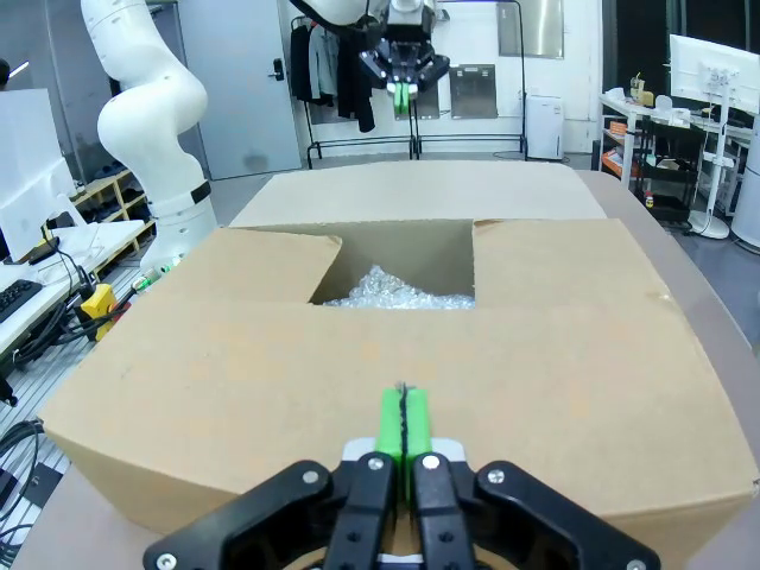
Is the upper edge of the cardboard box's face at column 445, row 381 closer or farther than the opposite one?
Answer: Farther
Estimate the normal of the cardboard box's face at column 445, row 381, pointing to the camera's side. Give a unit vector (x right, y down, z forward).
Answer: x=-0.09, y=-0.84, z=-0.53
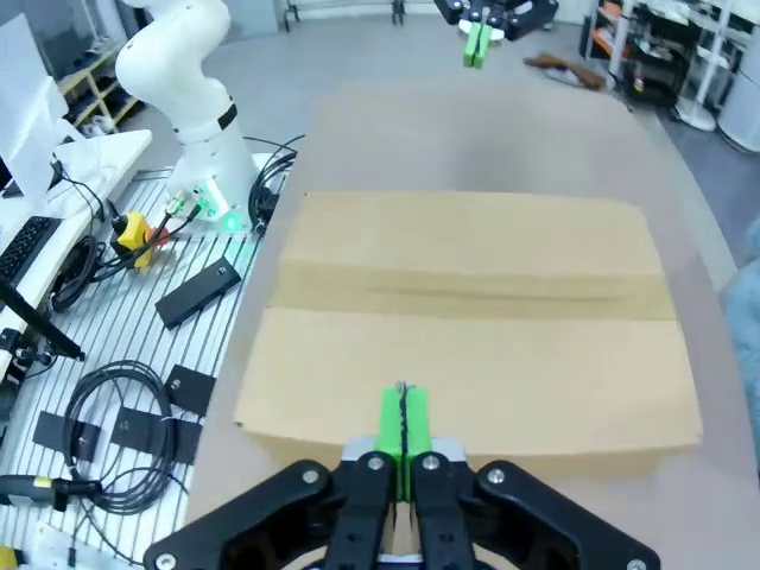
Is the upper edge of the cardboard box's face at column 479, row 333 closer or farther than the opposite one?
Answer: Farther
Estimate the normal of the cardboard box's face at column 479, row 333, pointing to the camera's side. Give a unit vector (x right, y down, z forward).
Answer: x=-0.08, y=-0.60, z=-0.80
